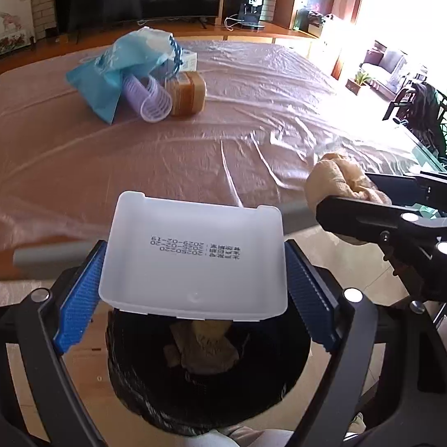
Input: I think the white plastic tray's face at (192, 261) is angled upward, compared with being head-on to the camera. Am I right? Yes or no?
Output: yes
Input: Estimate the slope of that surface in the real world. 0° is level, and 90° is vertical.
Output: 8 degrees
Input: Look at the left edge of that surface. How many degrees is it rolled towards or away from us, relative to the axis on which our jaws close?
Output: 4 degrees towards us
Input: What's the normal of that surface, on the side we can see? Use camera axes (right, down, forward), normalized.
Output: (0.18, -0.42, -0.89)
